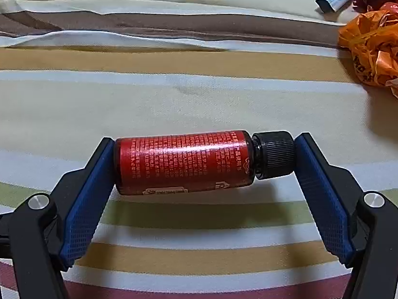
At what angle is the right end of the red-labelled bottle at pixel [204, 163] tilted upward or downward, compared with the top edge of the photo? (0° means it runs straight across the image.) 5 degrees upward
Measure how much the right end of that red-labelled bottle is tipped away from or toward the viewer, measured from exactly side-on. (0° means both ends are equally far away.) 5 degrees away from the viewer
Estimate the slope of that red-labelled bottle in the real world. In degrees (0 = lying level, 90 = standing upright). 2 degrees
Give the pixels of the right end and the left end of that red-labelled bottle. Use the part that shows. [295, 152] and [114, 168]
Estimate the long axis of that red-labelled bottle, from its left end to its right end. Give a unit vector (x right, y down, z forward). (0.99, -0.08, 0.06)
